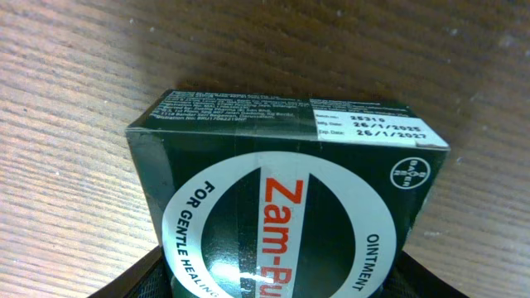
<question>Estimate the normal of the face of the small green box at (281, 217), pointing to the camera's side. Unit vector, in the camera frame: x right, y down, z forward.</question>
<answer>(-0.05, 0.44, -0.90)</answer>
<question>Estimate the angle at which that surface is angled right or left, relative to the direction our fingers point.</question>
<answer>Left by 2 deg.</answer>
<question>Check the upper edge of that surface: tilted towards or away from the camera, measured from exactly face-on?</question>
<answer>Towards.</answer>
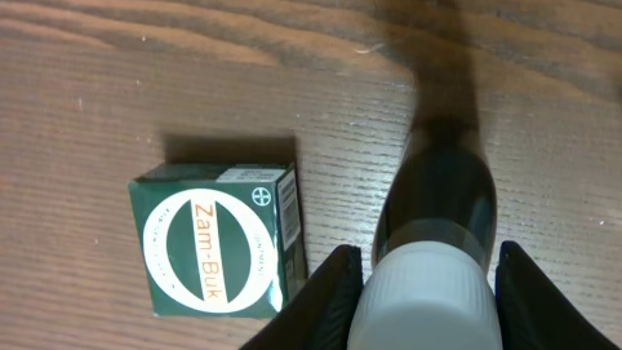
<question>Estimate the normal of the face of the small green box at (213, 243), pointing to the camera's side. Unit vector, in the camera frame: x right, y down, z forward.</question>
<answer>(-0.28, 0.33, -0.90)</answer>
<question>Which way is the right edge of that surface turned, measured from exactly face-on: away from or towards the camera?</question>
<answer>Towards.</answer>
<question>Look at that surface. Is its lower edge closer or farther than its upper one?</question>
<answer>Farther.</answer>
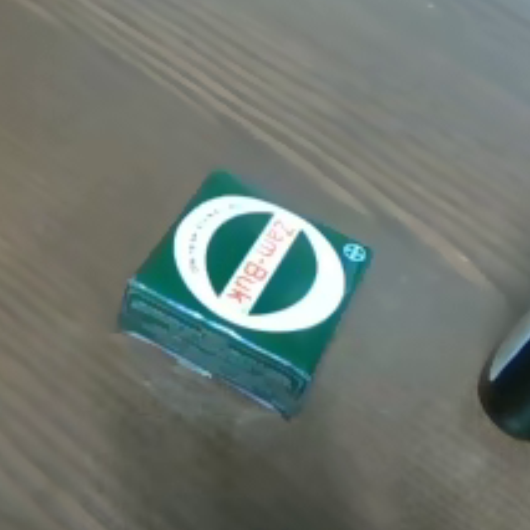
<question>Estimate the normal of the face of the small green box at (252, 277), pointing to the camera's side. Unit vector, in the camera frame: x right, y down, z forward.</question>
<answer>(0.27, -0.64, -0.72)</answer>
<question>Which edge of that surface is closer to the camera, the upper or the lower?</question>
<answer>Lower.</answer>
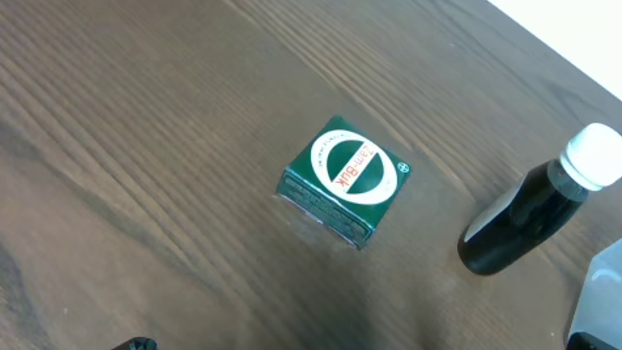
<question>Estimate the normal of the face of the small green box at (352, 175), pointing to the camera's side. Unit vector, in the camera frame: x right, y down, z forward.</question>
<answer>(0.29, -0.59, -0.75)</answer>
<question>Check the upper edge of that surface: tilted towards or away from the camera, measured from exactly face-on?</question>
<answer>Away.</answer>
